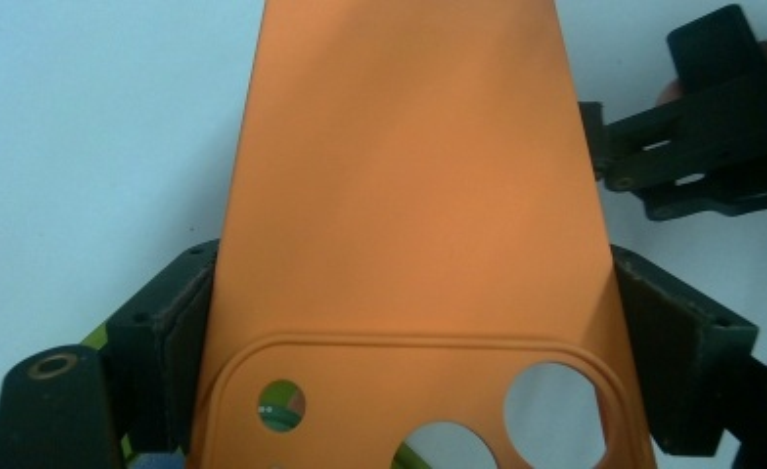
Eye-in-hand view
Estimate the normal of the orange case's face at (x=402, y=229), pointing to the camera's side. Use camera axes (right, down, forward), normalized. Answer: (0.05, -0.36, -0.93)
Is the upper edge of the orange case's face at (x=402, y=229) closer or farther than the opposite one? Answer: farther
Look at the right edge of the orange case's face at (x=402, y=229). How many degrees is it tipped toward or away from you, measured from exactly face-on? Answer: away from me by 6 deg
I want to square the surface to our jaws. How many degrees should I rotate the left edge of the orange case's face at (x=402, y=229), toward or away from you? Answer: turn it away from me by 1 deg
